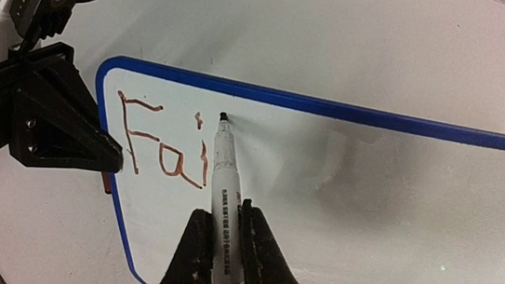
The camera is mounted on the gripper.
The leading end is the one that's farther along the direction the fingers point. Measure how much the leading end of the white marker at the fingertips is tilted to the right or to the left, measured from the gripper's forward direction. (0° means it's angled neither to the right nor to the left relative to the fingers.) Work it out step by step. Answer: Ends: upper 223,113; lower 228,283
Axis, lower to upper (right, down, forward): x=-0.09, y=-0.55, z=0.83
Fingers: x=-0.07, y=-0.65, z=0.75
Result: 1° to the left
